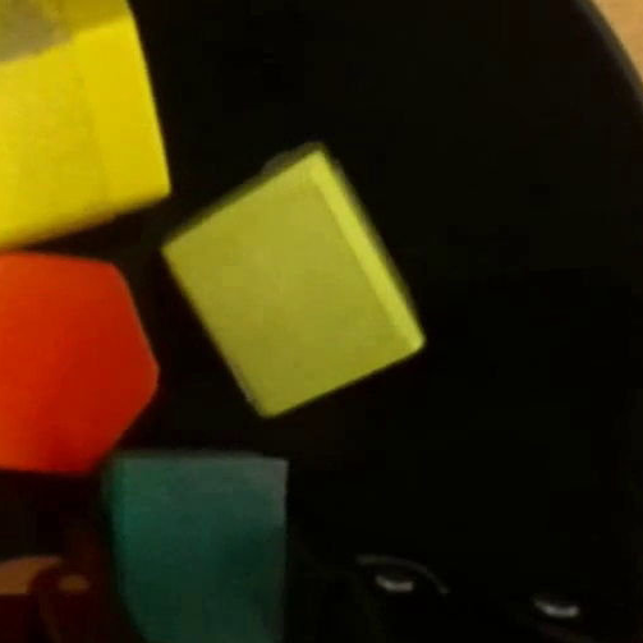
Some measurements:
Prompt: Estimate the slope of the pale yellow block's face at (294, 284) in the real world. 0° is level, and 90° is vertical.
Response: 30 deg

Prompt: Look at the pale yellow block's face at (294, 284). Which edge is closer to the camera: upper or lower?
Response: The upper edge

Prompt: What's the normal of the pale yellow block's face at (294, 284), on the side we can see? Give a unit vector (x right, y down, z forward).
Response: [-0.07, 0.28, -0.96]

